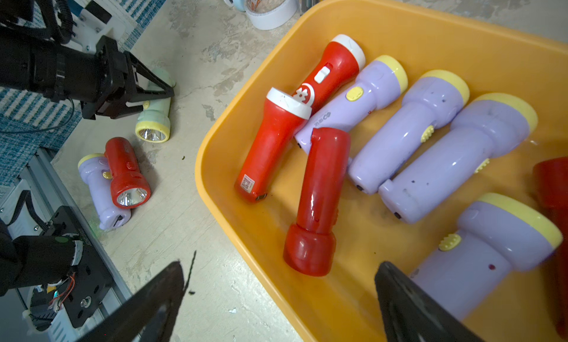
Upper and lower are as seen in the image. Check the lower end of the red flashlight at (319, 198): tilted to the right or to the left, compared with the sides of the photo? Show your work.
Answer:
Ends: lower (304, 273); upper (332, 128)
Result: to the left
